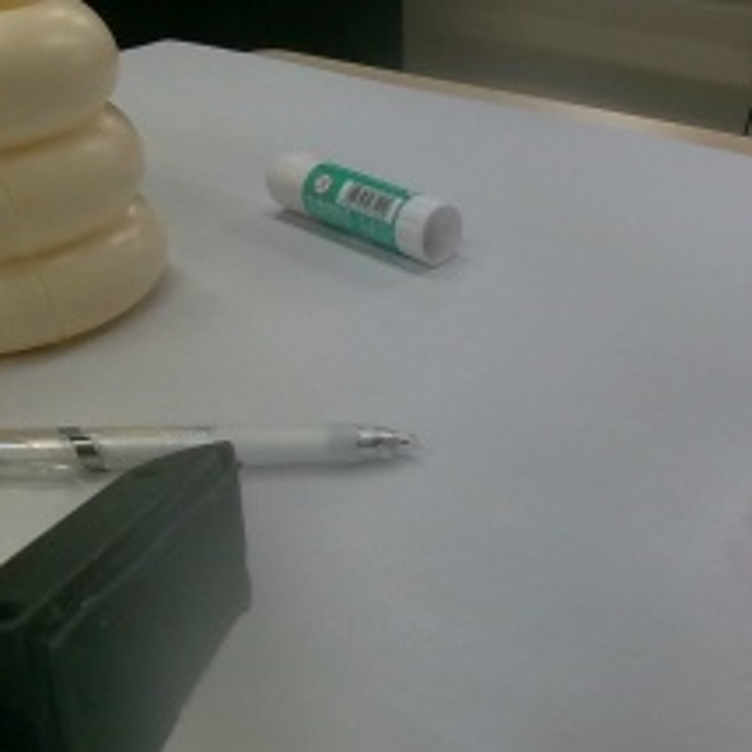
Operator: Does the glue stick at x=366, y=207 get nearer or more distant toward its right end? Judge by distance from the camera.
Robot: Nearer.
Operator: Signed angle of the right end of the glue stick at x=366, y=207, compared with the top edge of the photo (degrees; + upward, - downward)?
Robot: -20
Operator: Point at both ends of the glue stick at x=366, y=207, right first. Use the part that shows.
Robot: x=458, y=240 and x=267, y=171
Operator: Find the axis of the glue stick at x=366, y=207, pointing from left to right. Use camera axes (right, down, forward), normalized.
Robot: x=0.70, y=0.36, z=-0.62
